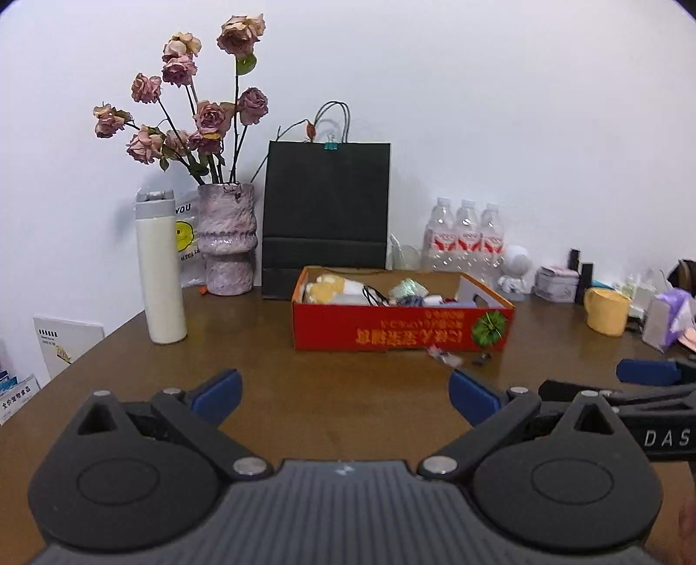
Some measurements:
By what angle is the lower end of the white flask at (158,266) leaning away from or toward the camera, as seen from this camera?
away from the camera by 12 degrees
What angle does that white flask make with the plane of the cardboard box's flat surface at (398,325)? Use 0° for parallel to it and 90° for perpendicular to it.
2 degrees
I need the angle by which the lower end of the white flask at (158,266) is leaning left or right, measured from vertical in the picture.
right by 6 degrees
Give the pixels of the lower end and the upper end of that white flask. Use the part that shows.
(169,343) and (154,188)
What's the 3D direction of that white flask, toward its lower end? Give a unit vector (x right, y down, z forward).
[-0.04, 0.96, 0.27]
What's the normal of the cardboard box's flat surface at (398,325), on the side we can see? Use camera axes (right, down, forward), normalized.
[0.04, 0.30, -0.95]
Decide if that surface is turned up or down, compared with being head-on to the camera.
down
